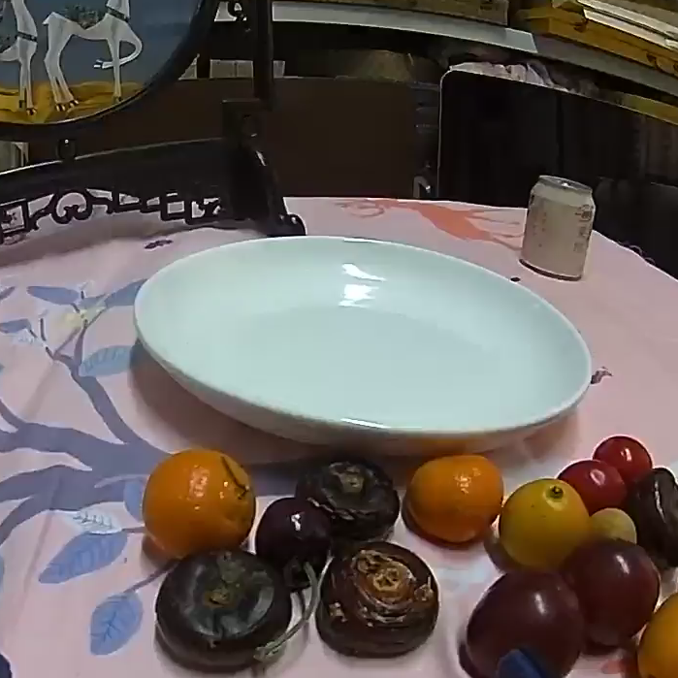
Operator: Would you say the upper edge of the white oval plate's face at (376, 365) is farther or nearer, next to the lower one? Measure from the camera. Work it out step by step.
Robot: Normal (right, down, forward): (0.09, -0.89, -0.44)
Result: farther
